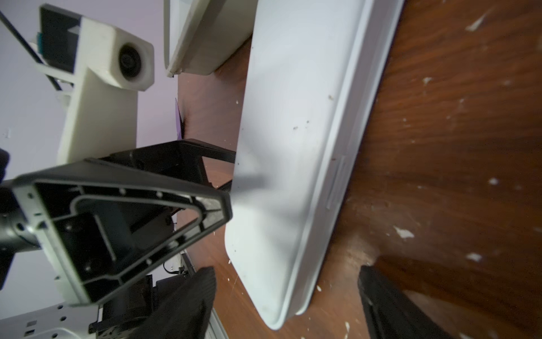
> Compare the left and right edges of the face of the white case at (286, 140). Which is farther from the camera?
Left
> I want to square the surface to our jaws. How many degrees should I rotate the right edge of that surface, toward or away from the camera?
Turn it away from the camera by 52°
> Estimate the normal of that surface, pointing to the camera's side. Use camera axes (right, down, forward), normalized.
x=-0.81, y=0.03, z=-0.58
